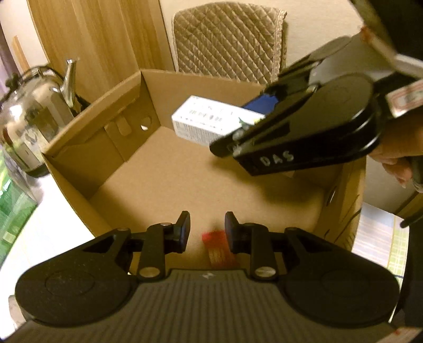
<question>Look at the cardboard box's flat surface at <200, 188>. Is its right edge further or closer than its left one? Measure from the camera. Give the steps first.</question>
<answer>Normal (right, down, forward): (-0.12, -0.62, -0.78)
Result: closer</answer>
